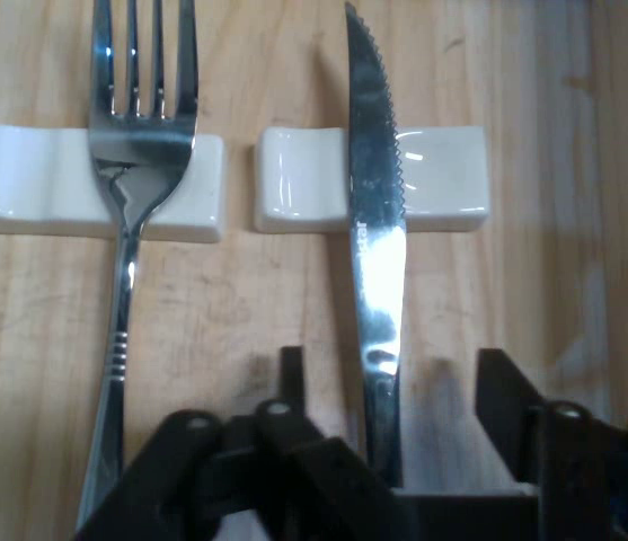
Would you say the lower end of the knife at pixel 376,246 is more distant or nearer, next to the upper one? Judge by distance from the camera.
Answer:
Nearer
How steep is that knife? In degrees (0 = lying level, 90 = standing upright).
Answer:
4°
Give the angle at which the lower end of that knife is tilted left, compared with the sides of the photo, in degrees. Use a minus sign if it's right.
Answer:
-2
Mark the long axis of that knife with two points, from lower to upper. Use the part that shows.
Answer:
385,485 and 369,1
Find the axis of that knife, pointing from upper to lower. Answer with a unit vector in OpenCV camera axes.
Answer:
[0.02, 0.99, -0.16]
